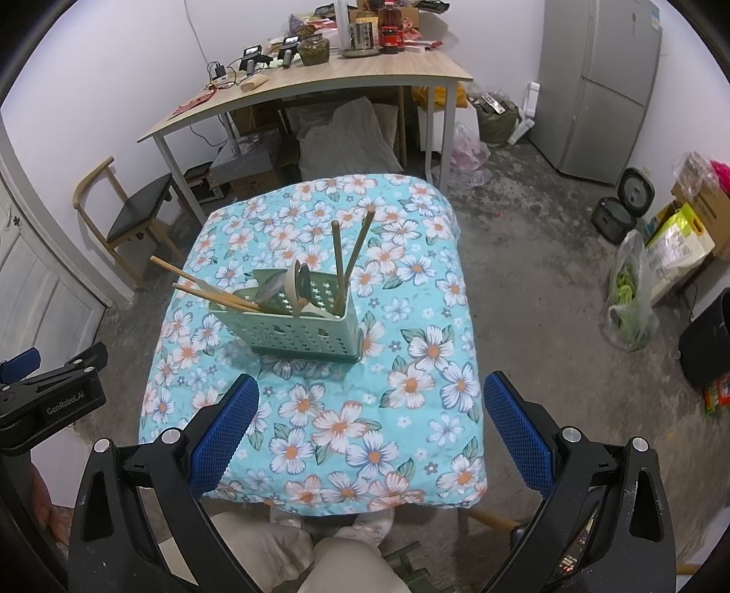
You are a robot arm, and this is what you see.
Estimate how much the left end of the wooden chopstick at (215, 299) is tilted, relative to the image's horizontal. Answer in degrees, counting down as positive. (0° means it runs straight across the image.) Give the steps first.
Ends: left (173, 284); right (257, 313)
Result: -19
